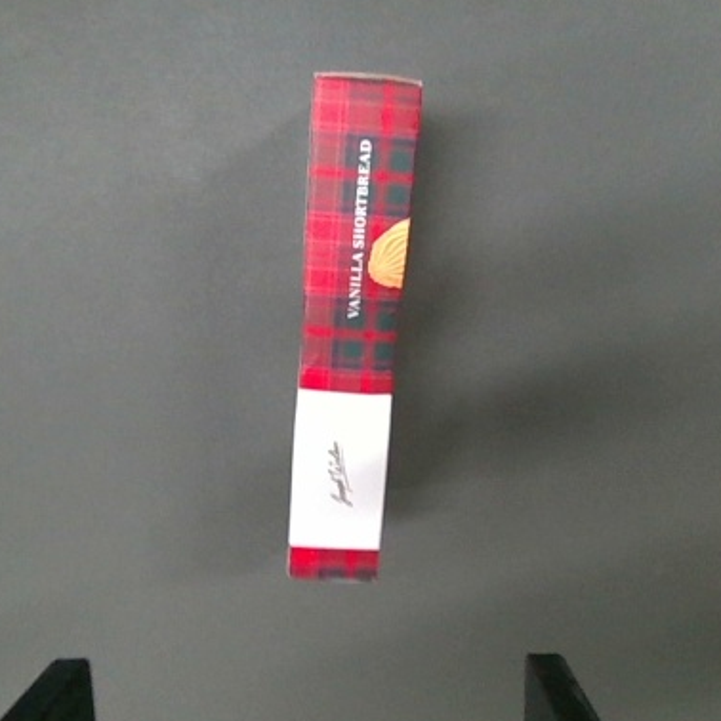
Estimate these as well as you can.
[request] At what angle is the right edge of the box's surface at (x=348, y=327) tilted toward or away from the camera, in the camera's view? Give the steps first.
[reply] Normal (right, down, forward): [0.06, 0.30, -0.95]
Result: away by 2°
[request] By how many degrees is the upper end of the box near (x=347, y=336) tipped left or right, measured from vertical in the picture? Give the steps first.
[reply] Ends: upper (x=371, y=74); lower (x=324, y=579)
Result: right by 5°
